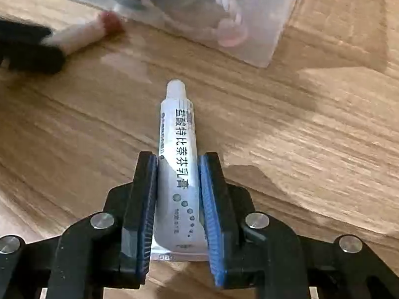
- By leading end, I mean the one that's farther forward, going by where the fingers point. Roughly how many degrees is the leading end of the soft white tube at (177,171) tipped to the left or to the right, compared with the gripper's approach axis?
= 0°.
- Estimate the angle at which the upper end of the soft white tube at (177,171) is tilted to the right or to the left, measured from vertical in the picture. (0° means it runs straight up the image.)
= 0°.
